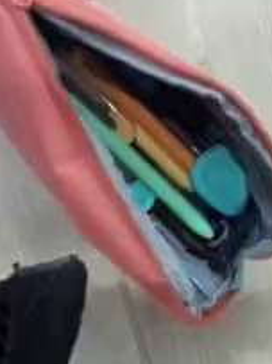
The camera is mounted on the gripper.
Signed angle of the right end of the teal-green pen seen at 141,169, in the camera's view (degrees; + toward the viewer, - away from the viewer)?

-1

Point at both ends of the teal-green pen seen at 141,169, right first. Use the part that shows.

212,236 and 66,98

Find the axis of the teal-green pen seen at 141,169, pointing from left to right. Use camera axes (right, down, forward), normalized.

[0.73, 0.69, 0.02]

